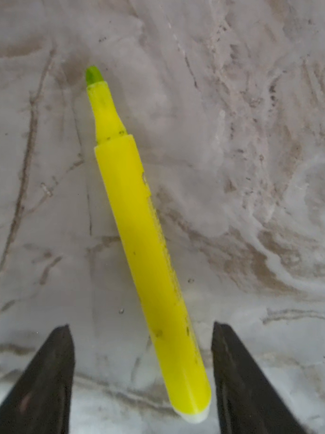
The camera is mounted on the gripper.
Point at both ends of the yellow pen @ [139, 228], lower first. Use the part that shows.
[199, 422] and [90, 67]
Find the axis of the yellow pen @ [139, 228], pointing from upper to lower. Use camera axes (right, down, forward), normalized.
(0.31, 0.94, 0.16)
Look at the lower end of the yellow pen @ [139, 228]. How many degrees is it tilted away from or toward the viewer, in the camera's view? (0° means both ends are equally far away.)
12° away from the viewer
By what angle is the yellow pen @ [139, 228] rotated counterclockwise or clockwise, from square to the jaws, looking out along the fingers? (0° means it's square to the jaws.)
20° counterclockwise
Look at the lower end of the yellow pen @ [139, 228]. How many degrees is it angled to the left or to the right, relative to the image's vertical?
17° to the right
